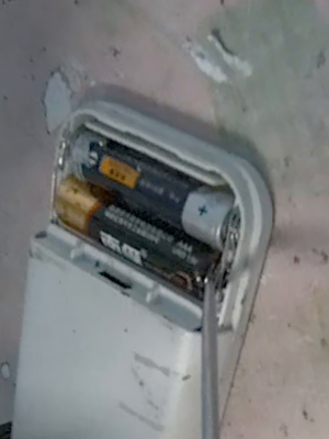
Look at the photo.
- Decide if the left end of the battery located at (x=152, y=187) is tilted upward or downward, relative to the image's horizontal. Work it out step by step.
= Ends: left (x=70, y=145); right (x=230, y=227)
Result: Up
